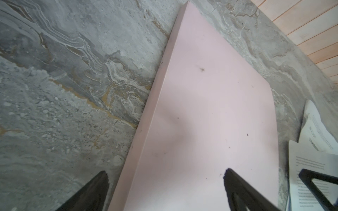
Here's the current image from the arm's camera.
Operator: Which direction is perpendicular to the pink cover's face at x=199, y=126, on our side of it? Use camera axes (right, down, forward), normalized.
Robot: [0.45, -0.19, -0.87]
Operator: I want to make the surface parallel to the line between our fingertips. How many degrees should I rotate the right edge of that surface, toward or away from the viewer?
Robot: turn it 25° toward the viewer
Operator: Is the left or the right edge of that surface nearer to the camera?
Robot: the left edge
